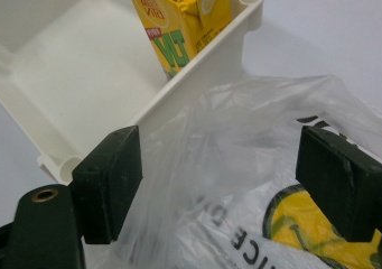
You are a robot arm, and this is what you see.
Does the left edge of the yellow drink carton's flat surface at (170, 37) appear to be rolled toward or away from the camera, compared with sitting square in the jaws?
Away from the camera
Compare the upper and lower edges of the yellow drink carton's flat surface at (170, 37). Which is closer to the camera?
The upper edge
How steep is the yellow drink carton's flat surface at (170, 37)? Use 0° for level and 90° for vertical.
85 degrees
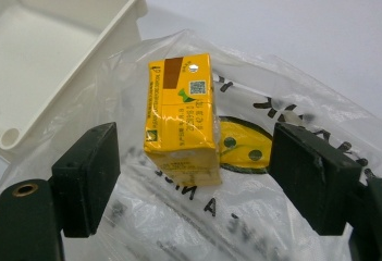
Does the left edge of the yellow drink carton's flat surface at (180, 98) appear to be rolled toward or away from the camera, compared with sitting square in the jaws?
Away from the camera
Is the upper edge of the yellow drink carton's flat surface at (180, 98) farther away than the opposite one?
Yes
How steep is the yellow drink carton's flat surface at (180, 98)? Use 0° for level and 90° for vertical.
2 degrees
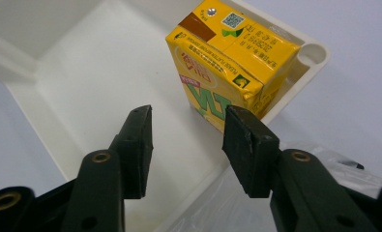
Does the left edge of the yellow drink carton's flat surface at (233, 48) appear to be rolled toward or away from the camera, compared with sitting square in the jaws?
Away from the camera
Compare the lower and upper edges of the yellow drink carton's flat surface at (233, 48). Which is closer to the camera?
The lower edge
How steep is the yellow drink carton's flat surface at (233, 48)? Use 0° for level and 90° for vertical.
1 degree
